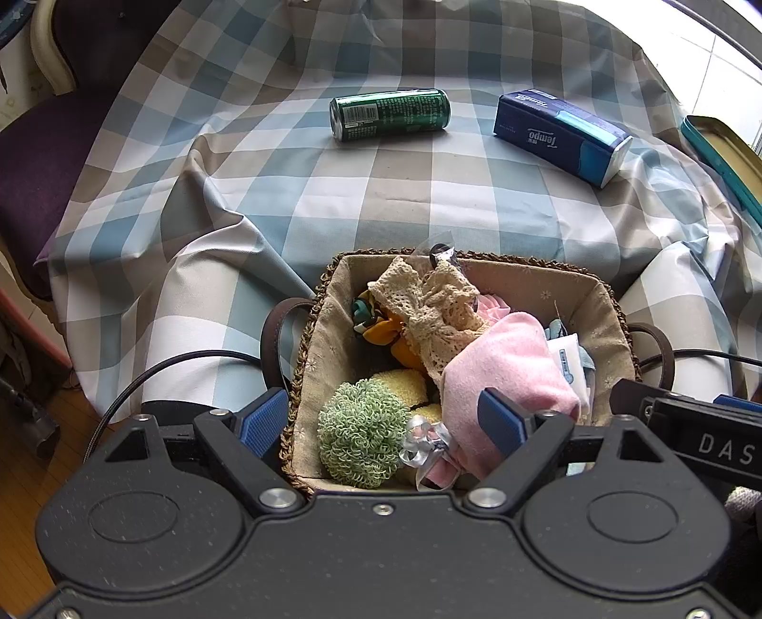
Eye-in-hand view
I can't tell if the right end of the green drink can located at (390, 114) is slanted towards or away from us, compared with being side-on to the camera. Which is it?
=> Away from us.
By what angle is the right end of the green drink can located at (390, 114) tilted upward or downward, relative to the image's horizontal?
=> 8 degrees upward.
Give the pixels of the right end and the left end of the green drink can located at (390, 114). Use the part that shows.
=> (450, 107) and (330, 124)
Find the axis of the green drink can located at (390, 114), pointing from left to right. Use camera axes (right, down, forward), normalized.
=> [0.96, -0.26, 0.13]
